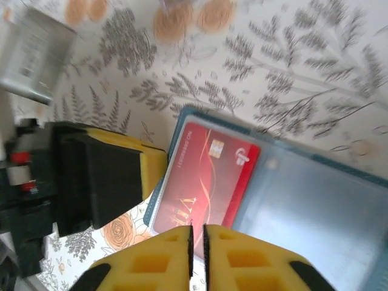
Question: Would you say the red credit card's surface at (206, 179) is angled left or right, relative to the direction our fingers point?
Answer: left

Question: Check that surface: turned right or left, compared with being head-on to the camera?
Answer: left

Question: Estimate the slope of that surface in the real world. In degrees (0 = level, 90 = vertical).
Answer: 6°

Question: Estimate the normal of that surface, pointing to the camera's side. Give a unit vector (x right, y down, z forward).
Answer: (-0.41, -0.02, -0.91)

